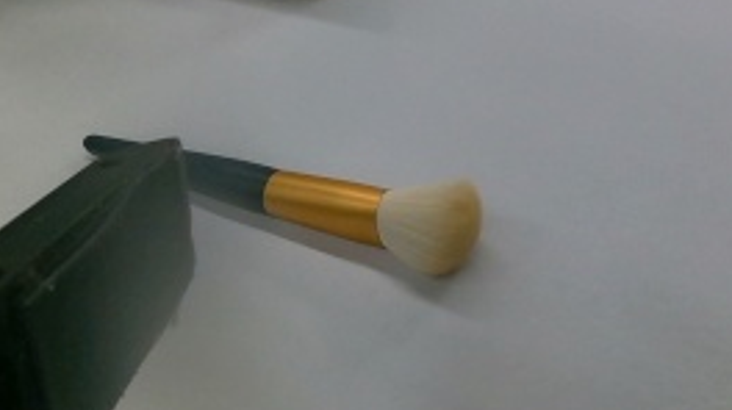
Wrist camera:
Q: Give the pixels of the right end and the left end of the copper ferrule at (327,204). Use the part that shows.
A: (387,219) and (264,189)
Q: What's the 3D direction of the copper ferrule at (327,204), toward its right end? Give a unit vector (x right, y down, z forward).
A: [0.88, 0.21, -0.42]
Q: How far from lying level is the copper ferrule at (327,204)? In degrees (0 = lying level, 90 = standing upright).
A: 2 degrees
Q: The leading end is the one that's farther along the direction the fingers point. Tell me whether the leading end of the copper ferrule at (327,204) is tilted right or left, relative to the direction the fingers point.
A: Left
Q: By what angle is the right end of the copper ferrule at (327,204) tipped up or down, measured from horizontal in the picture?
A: Down by 14 degrees
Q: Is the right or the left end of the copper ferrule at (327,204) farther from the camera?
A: Left
